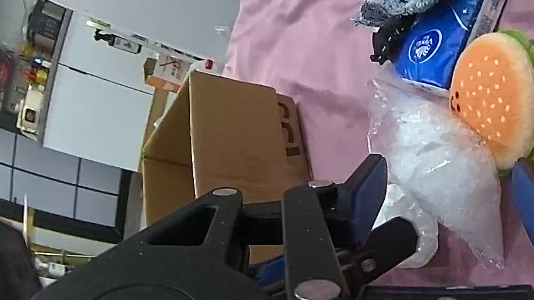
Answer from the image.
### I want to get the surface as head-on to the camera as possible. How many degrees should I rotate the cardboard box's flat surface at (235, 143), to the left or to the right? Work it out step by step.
Normal (right, down, forward): x=0.40, y=-0.47, z=-0.79
Result: turn it 23 deg to the left

